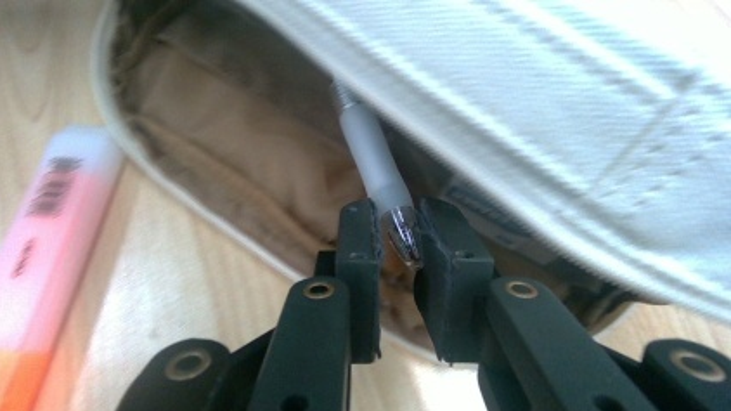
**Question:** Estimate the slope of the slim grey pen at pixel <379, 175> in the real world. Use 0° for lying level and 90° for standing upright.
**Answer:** 2°

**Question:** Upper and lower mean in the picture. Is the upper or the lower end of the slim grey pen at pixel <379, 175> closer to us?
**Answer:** lower

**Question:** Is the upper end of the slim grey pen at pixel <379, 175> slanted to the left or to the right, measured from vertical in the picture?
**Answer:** left

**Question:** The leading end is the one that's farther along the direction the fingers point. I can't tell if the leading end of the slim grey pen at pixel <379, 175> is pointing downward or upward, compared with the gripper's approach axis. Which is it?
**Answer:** up

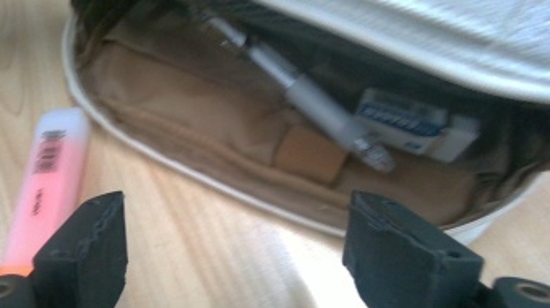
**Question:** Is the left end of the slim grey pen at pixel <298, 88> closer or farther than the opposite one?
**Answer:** farther

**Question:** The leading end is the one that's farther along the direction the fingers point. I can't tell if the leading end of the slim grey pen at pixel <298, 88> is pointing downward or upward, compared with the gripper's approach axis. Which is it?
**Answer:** up

